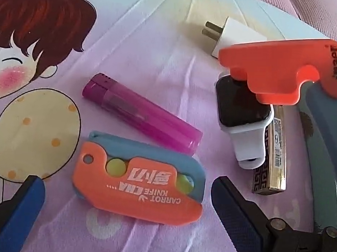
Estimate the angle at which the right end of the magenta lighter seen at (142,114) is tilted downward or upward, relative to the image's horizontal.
Downward by 31°.
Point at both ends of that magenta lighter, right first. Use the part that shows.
(197,147) and (87,81)
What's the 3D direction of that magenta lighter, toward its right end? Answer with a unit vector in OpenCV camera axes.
[0.85, 0.51, 0.09]
